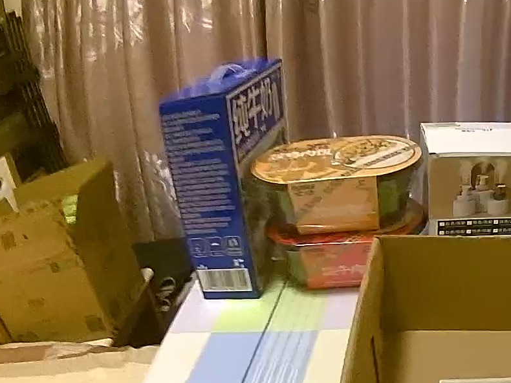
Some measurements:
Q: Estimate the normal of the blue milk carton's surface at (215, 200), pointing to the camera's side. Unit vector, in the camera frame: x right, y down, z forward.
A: x=-0.30, y=0.42, z=-0.86
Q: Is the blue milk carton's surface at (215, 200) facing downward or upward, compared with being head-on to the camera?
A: down
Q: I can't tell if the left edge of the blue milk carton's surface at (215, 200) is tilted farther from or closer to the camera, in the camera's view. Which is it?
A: farther
